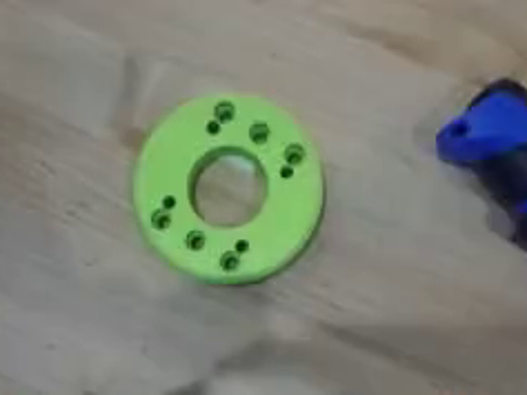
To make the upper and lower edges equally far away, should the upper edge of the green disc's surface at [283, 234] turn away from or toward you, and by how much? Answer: turn it 7 degrees toward me
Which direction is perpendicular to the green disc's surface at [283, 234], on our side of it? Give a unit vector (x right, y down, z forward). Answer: (-0.01, -0.17, -0.98)
